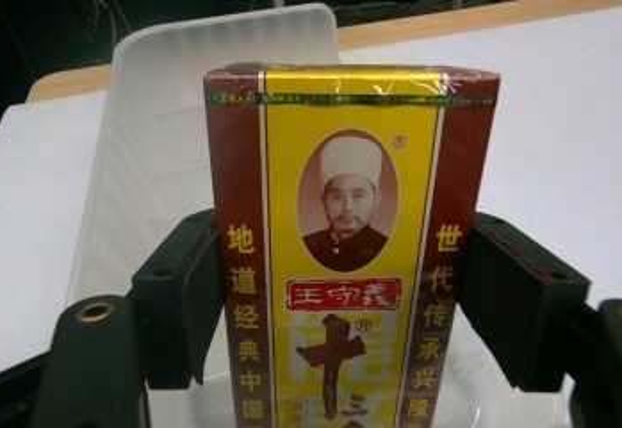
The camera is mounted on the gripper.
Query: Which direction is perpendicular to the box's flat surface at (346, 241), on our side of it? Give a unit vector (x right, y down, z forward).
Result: x=0.04, y=0.35, z=-0.93
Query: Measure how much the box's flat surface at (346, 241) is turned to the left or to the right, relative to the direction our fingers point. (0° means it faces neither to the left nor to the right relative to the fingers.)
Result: 1 deg right.
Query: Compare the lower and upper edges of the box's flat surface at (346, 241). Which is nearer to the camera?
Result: Upper.
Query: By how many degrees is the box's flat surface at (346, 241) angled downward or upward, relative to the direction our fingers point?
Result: 2 deg down.
